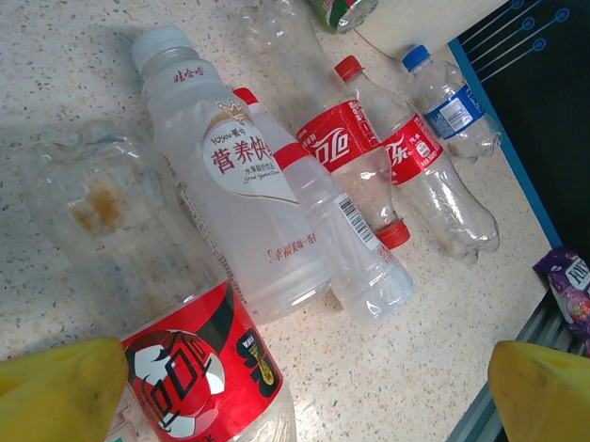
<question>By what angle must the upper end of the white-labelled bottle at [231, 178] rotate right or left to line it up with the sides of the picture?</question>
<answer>turn it 30 degrees right</answer>
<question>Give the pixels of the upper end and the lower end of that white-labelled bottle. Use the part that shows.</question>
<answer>[147, 31] and [304, 305]</answer>
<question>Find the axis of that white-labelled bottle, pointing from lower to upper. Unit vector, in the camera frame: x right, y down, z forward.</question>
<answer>[-0.50, -0.86, 0.06]</answer>
